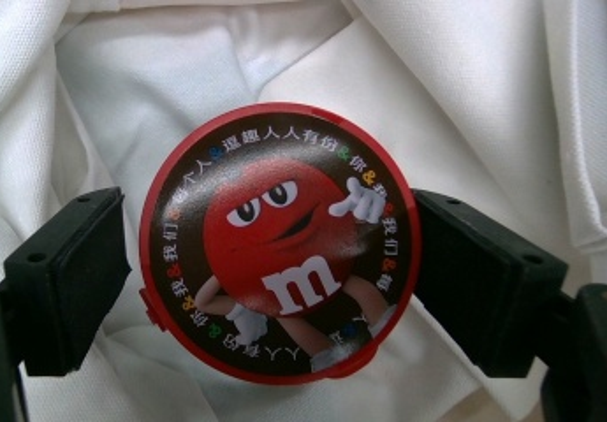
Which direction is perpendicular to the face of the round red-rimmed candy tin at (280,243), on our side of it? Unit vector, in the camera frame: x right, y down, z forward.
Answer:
(0.19, 0.00, -0.98)
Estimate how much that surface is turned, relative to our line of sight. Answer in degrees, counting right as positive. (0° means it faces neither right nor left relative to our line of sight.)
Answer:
7
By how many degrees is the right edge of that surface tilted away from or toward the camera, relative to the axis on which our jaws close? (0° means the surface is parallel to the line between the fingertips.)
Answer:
1 deg away from the camera
